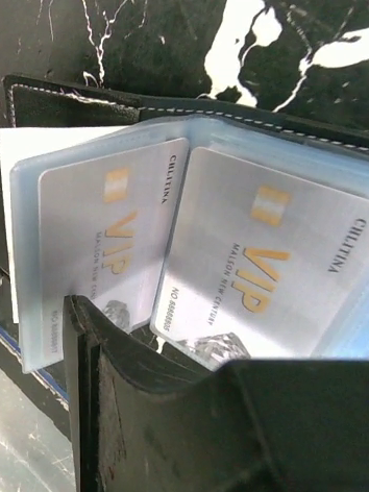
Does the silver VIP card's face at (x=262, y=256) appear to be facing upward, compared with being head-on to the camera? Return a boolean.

False

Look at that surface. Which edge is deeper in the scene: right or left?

Left.

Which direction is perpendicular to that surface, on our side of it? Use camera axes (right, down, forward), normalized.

[-0.51, 0.43, -0.75]

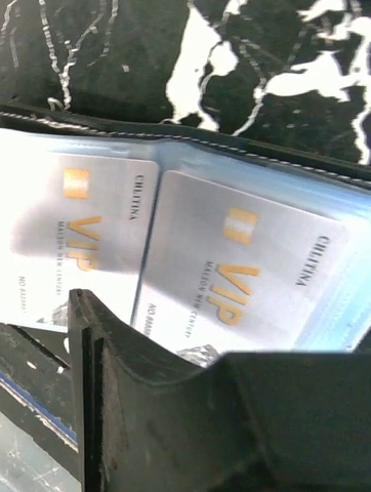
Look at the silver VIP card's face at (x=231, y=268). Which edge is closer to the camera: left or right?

Right.

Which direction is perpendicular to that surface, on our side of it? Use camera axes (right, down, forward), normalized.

[-0.40, 0.46, -0.80]

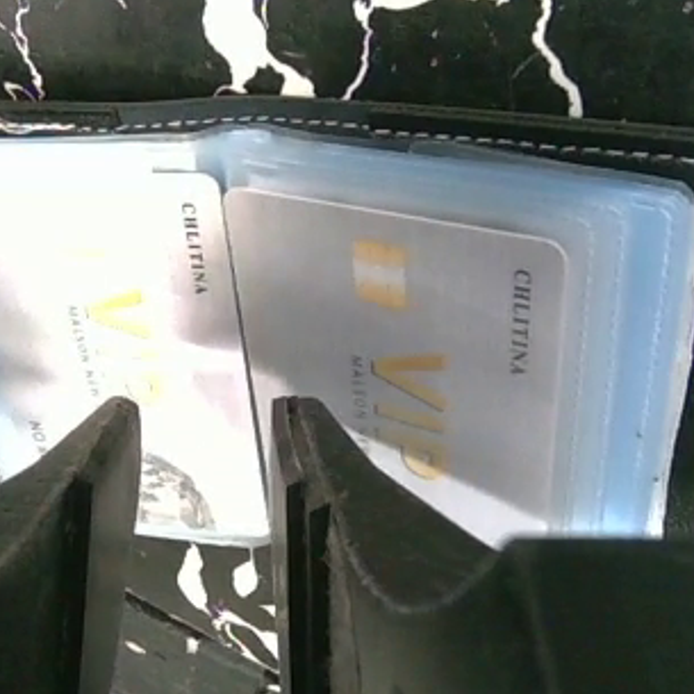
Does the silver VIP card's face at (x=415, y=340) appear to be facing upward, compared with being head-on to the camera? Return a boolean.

False

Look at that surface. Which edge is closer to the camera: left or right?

Right.

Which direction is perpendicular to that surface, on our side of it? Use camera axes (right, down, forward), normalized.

[-0.46, 0.53, -0.71]

